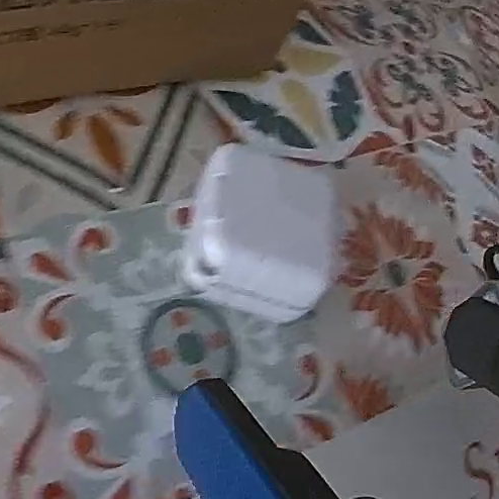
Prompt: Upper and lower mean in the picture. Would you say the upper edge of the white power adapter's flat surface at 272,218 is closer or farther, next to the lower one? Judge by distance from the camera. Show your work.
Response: Normal (right, down, forward): x=0.37, y=-0.47, z=-0.80
Result: farther

